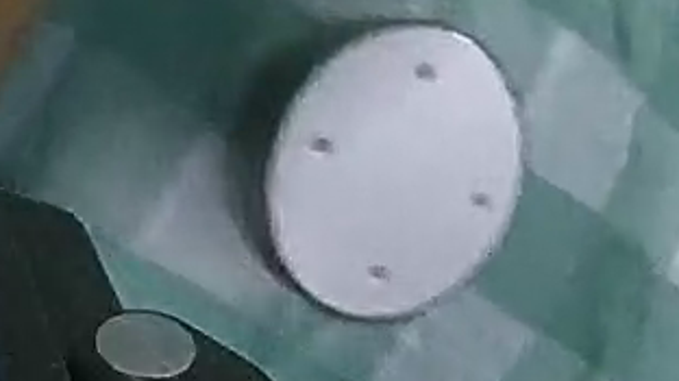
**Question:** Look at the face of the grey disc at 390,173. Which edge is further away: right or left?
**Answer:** Right

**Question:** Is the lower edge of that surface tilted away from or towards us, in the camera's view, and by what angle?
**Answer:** Away by 10 degrees

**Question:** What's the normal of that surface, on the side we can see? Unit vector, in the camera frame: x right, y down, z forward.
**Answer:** x=0.41, y=0.18, z=-0.89

